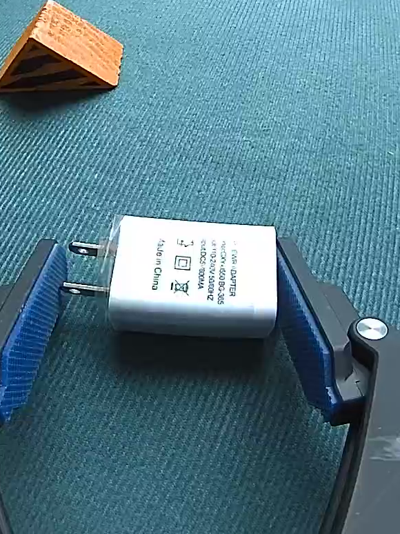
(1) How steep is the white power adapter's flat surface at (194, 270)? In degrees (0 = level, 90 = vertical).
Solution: 6°
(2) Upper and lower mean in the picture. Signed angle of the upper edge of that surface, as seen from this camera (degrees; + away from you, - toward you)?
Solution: 19
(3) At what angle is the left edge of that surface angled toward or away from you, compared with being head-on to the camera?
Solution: 4° toward
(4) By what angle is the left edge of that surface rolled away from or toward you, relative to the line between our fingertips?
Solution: 1° toward
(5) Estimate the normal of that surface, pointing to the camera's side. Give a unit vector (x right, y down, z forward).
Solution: (0.08, -0.33, -0.94)
